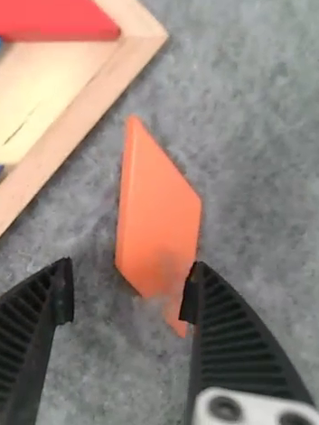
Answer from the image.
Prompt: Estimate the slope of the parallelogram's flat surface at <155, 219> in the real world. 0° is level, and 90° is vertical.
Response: 5 degrees

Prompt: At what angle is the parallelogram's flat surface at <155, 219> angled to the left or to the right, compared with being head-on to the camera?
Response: 21 degrees right

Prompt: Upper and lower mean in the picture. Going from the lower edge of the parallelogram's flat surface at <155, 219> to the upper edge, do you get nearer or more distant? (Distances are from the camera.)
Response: Nearer

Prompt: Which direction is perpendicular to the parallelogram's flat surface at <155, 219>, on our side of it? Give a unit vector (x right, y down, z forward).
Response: (0.36, 0.15, -0.92)

